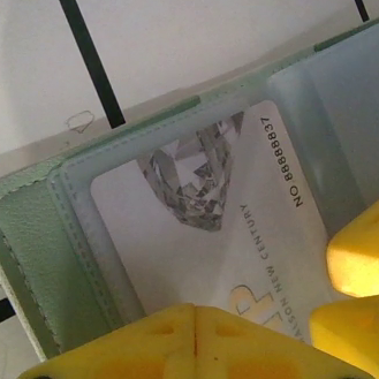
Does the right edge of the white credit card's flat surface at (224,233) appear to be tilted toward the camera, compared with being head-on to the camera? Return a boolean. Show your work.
Normal (right, down, forward): (0.45, -0.13, -0.89)
Result: false
